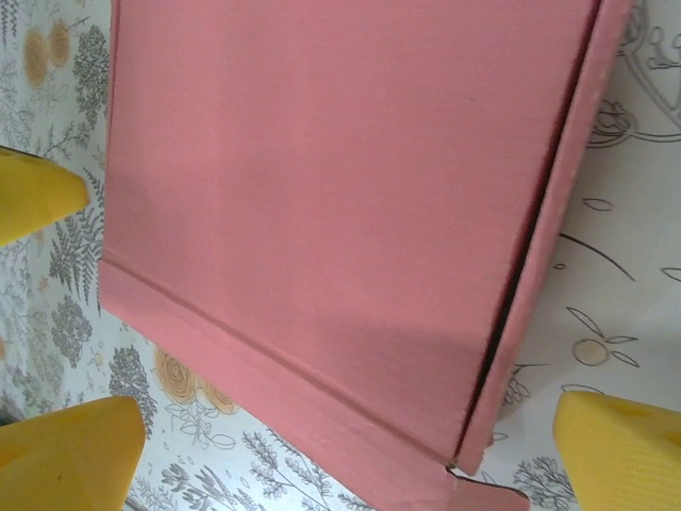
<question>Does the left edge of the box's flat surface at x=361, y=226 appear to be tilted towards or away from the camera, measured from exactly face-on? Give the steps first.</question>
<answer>Normal (right, down, forward): (-0.58, 0.09, -0.81)
Result: away</answer>
